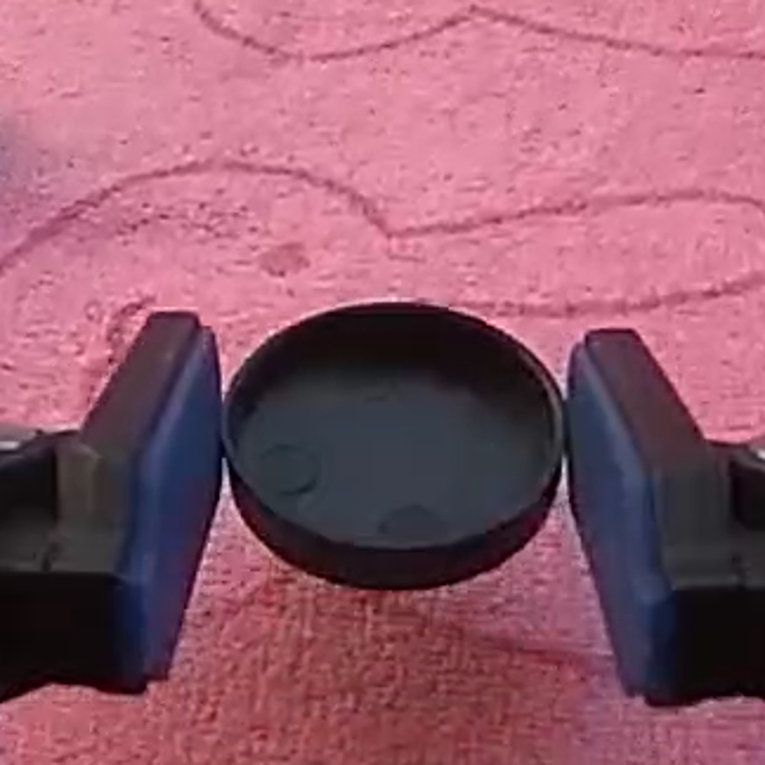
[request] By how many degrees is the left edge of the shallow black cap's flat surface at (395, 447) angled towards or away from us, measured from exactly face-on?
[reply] 0 degrees.
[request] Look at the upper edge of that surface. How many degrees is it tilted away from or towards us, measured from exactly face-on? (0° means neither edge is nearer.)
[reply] Away by 18 degrees.
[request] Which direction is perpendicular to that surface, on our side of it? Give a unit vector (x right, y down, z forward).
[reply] x=-0.01, y=-0.34, z=-0.94
